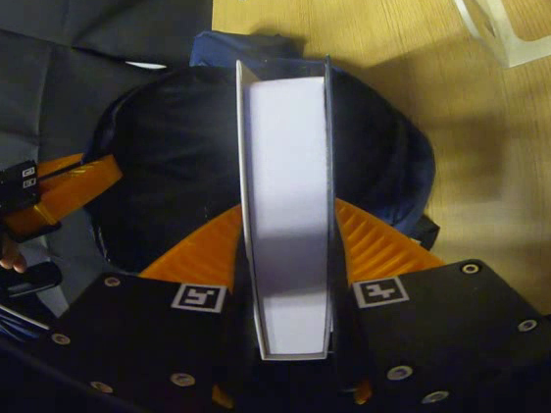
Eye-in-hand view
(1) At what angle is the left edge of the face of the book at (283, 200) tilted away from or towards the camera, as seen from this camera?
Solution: 4° away from the camera
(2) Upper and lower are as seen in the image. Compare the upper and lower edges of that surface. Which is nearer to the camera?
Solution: the upper edge
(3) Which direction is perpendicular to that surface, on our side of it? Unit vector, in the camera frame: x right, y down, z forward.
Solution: [-0.09, 0.18, -0.98]
